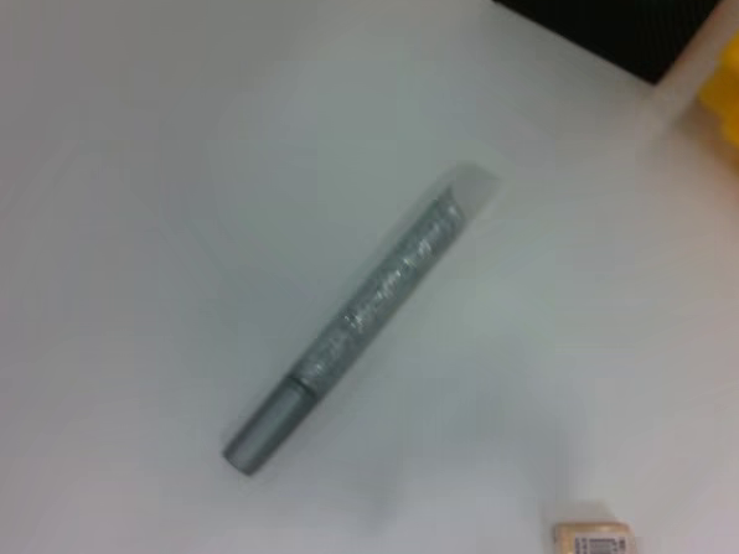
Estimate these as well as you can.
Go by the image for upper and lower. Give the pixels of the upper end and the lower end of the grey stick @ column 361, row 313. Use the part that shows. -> column 479, row 163 and column 238, row 471
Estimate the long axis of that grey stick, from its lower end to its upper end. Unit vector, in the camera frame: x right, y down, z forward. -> (0.60, -0.76, 0.25)
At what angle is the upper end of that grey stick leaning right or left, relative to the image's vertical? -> 38 degrees right.
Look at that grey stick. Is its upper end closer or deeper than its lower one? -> Deeper.
